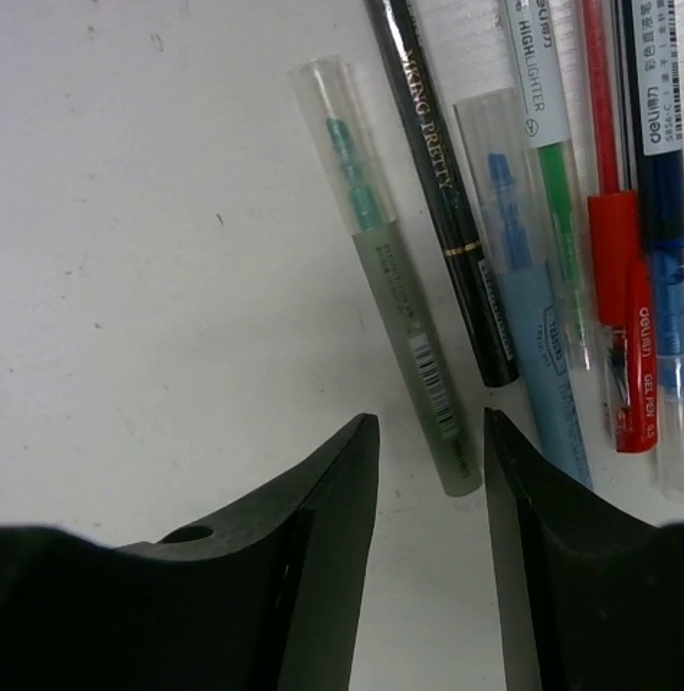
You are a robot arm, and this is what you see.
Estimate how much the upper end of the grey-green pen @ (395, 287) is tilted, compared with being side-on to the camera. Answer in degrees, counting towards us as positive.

6

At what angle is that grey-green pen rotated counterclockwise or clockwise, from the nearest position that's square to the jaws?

21 degrees CCW.

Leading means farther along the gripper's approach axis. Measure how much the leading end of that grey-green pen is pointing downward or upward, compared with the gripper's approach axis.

53 degrees up.

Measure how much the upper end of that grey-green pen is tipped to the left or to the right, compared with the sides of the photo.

19 degrees left.

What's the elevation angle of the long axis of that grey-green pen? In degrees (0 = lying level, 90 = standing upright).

4 degrees.

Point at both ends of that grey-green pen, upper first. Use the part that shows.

(317, 59) and (467, 494)

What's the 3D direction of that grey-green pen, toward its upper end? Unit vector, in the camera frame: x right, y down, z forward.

[-0.34, -0.93, -0.15]

